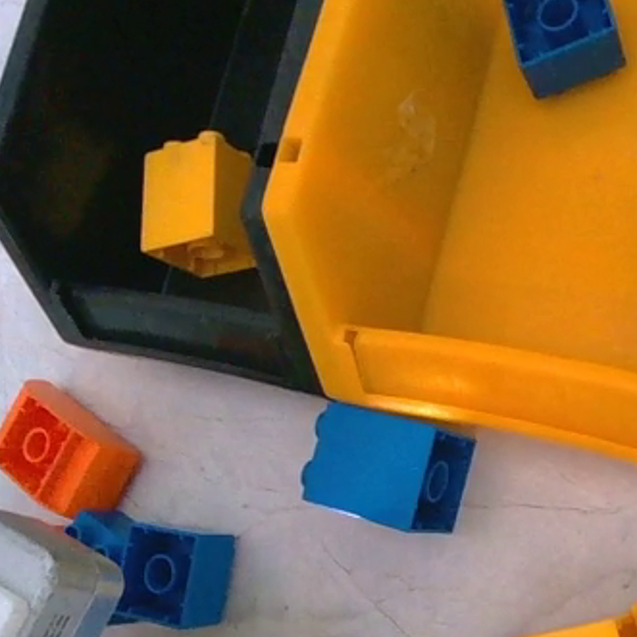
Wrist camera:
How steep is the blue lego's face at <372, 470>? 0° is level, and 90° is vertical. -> 1 degree.
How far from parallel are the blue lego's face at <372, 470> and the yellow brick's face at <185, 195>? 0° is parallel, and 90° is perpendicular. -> 3 degrees.
